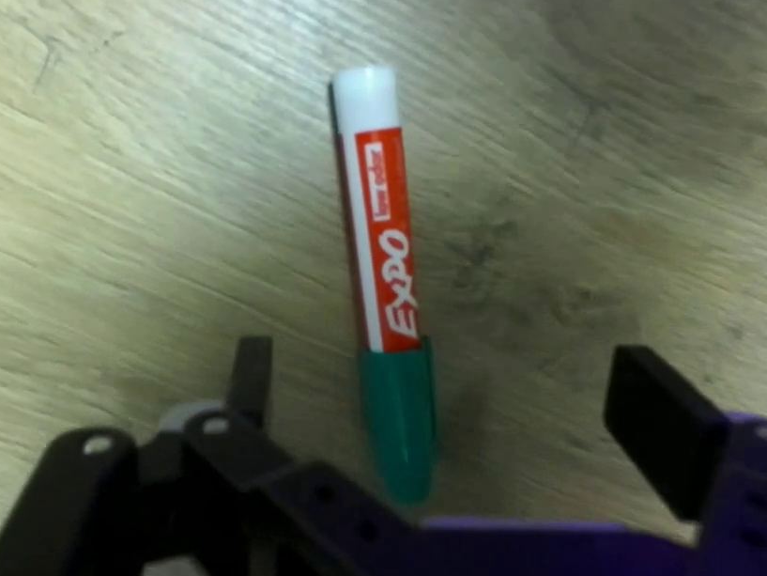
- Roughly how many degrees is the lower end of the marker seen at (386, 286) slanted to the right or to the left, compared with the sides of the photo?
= 7° right
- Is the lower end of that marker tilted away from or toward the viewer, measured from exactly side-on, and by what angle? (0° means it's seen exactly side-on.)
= 10° away
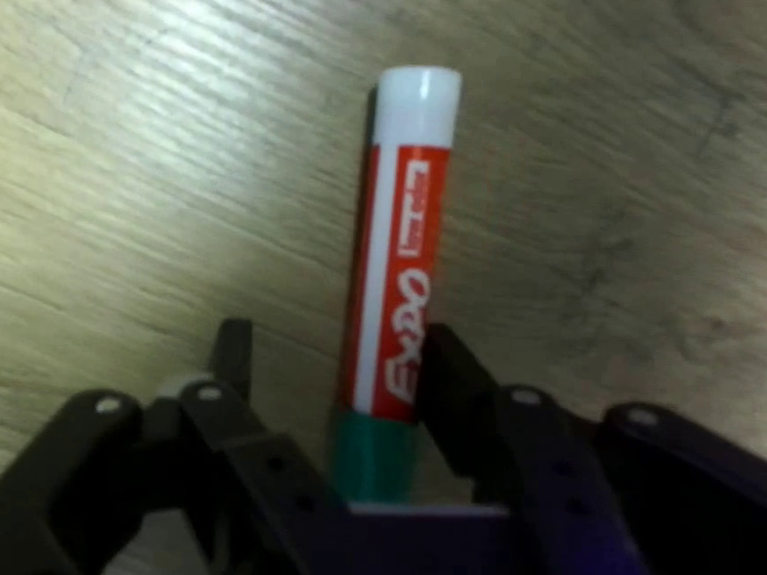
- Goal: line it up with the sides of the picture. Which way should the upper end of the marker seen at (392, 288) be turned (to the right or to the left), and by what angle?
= turn it 7° left
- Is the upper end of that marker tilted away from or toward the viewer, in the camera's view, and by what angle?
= 5° toward
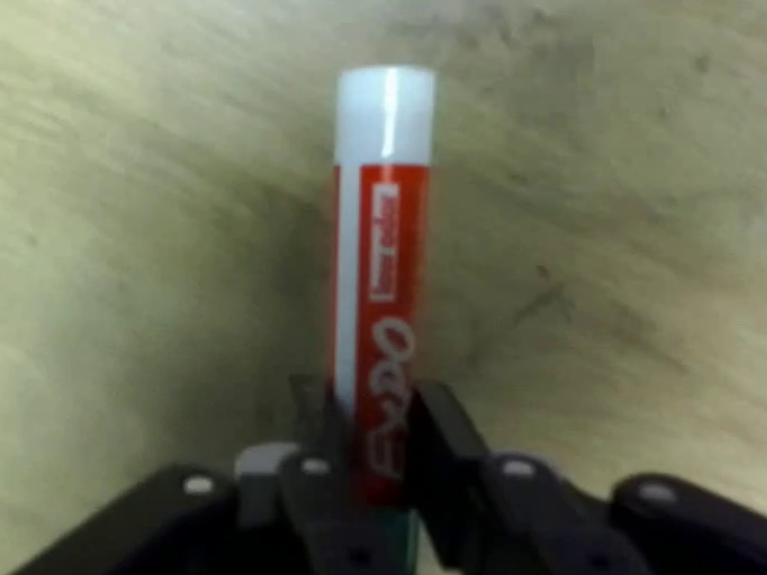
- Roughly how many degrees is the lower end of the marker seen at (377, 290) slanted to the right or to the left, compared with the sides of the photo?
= 1° left
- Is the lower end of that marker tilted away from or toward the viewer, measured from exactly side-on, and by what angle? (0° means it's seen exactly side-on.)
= 5° away
